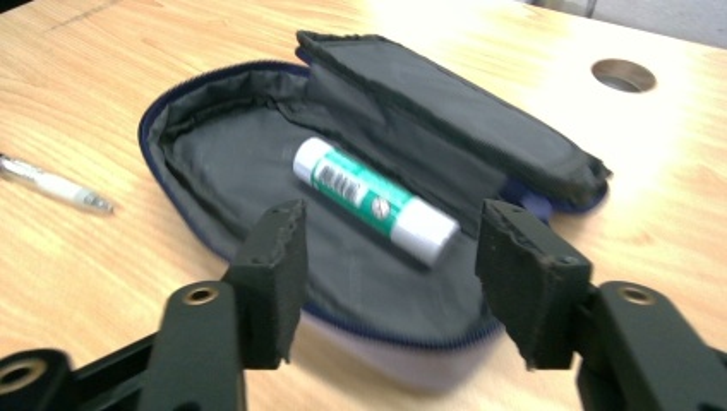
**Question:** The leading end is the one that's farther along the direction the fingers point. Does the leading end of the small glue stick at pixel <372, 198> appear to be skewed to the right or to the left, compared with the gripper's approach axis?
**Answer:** to the left

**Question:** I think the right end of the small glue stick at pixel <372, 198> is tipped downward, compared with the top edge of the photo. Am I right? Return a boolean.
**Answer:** true

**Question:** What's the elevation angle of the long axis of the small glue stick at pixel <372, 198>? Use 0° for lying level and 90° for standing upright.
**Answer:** 2 deg

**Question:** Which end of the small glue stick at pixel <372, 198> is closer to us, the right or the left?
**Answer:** the right end

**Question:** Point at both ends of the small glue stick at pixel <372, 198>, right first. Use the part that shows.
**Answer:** <447, 246> and <298, 151>

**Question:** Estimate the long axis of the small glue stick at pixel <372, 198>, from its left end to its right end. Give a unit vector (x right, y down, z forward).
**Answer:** (0.76, 0.50, -0.42)

